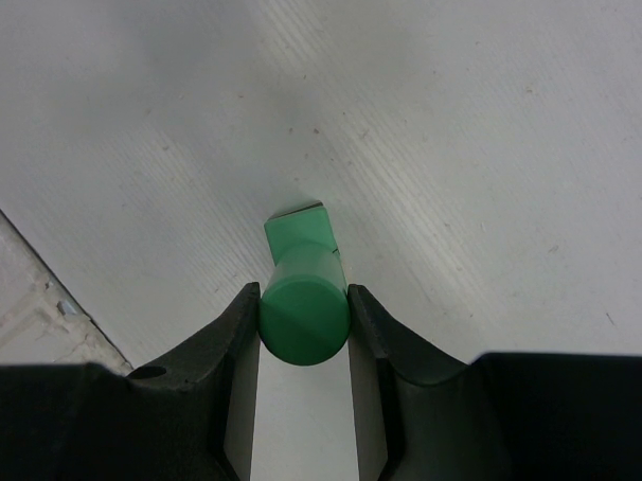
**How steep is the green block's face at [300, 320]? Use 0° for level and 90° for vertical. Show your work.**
Normal (right, down, forward): x=0.04, y=0.09, z=-0.99
Up: x=0.04, y=0.12, z=-0.99
Result: 2 degrees

